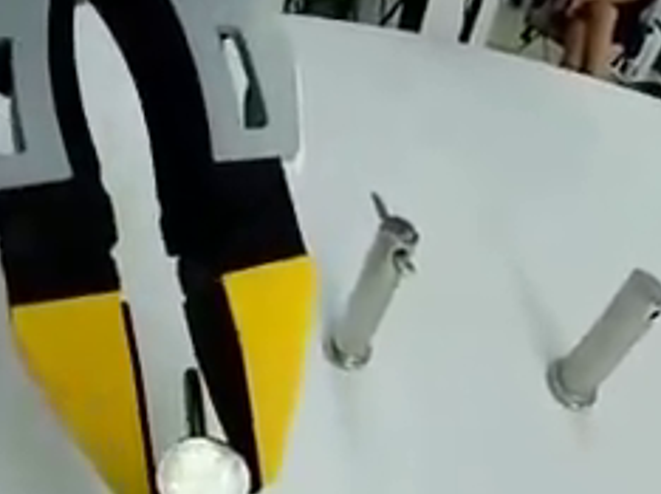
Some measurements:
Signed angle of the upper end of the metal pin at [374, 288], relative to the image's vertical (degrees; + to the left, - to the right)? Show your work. Ends: upper [410, 211]; lower [337, 365]
Result: -25
